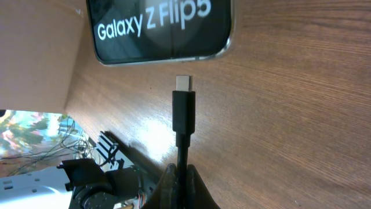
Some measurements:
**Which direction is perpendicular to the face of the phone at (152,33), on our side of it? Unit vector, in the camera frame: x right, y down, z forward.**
x=-0.59, y=0.23, z=-0.77

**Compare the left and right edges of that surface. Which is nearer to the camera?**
the right edge

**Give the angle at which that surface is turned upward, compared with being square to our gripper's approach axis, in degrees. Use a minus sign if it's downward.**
8

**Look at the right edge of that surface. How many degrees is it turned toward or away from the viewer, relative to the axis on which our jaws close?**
36° toward the viewer

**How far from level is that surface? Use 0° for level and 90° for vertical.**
19°

